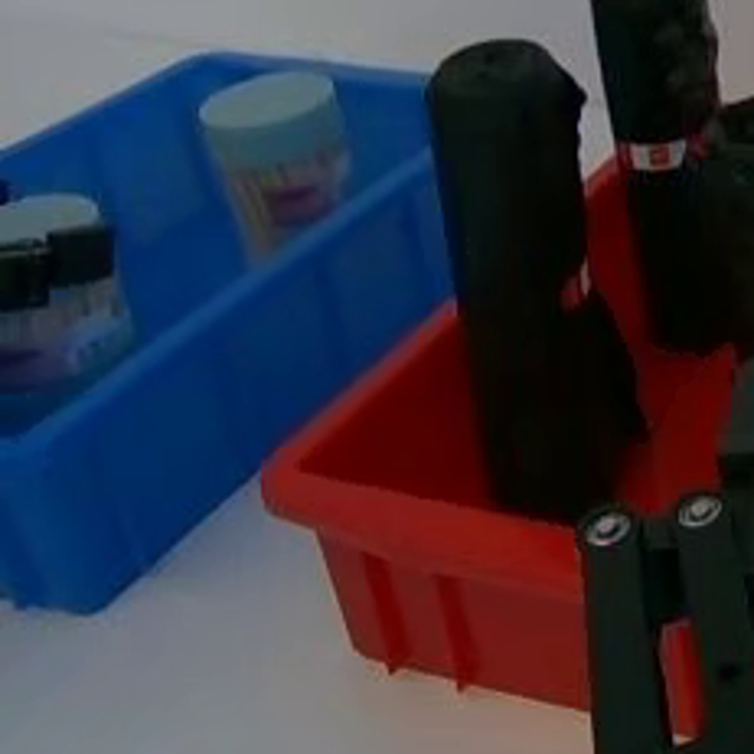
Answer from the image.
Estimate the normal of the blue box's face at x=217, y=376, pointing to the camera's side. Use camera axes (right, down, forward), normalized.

[0.77, 0.28, -0.57]

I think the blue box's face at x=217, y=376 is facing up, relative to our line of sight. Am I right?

No.

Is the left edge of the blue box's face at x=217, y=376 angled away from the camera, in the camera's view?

No.

